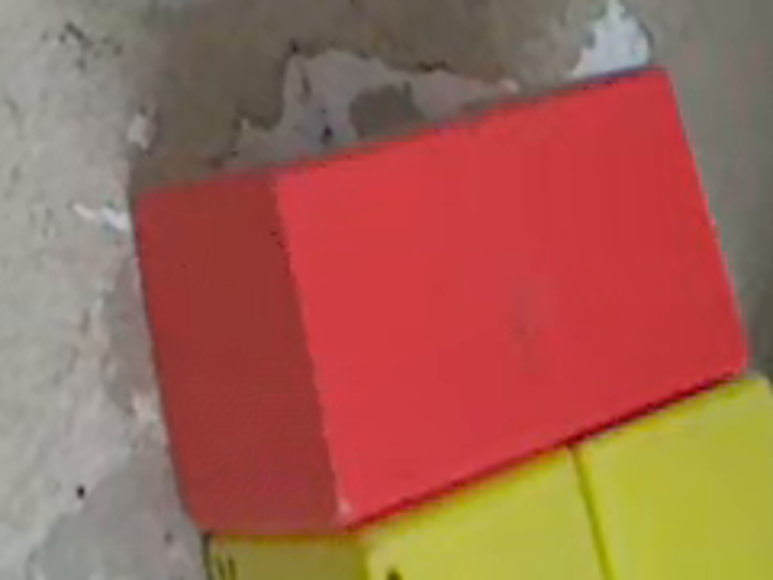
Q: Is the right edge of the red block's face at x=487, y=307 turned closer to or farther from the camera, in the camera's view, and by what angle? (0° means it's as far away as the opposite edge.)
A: 40 degrees farther.
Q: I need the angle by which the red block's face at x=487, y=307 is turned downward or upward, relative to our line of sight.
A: 7 degrees up.
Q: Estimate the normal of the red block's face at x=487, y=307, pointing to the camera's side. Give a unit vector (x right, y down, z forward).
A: (0.61, -0.09, -0.79)
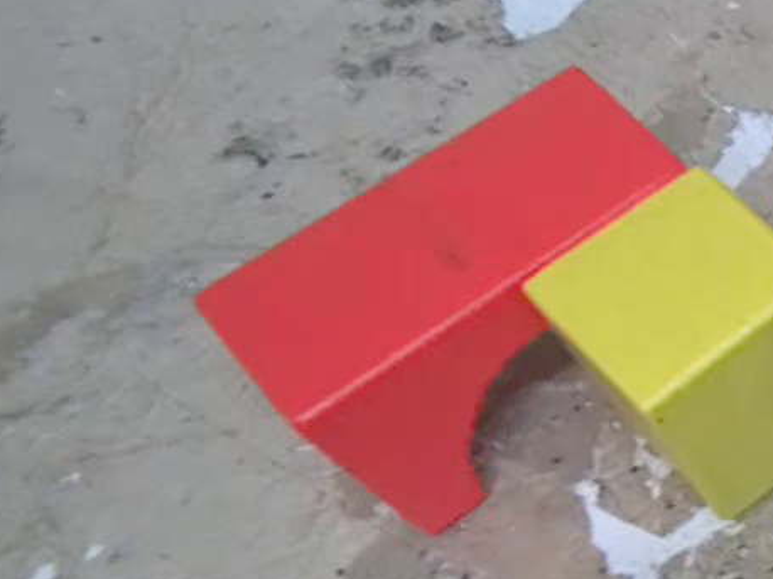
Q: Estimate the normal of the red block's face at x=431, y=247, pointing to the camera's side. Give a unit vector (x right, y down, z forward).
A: (-0.48, -0.60, -0.64)
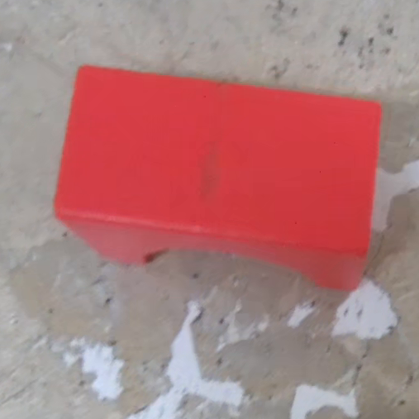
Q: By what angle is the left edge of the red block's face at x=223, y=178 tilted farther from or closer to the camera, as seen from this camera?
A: 9 degrees farther.
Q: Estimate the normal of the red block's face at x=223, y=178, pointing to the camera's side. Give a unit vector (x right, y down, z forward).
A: (-0.17, -0.33, -0.93)
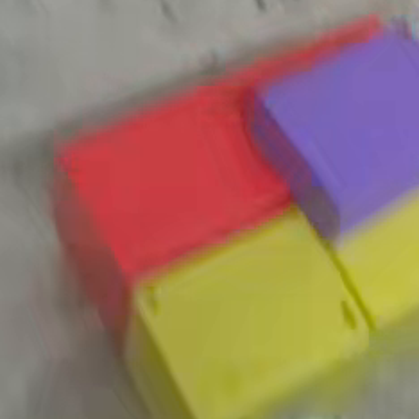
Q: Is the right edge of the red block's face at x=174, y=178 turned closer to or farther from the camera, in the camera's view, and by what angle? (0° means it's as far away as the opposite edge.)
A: 0 degrees.
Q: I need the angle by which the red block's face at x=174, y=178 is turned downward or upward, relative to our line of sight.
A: 29 degrees up.
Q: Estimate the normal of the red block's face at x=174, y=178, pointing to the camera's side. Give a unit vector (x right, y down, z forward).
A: (0.02, -0.46, -0.89)
